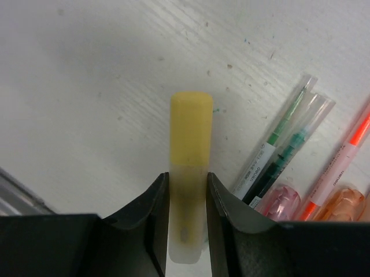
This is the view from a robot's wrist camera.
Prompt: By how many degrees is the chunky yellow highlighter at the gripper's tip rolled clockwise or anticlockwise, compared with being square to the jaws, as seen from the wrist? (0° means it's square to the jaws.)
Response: clockwise by 2 deg

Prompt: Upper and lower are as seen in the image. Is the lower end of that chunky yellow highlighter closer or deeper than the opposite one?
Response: deeper

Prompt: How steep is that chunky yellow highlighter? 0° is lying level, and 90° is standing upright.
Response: 3 deg

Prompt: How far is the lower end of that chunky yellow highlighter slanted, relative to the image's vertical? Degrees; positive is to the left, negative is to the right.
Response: 2

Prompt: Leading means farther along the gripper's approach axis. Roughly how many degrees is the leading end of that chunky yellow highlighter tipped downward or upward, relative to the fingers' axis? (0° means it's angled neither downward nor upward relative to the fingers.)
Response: upward by 54 deg

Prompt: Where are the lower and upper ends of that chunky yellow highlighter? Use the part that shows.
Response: (x=185, y=263) and (x=191, y=91)

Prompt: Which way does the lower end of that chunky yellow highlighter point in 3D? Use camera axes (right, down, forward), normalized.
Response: (-0.03, 0.97, 0.23)

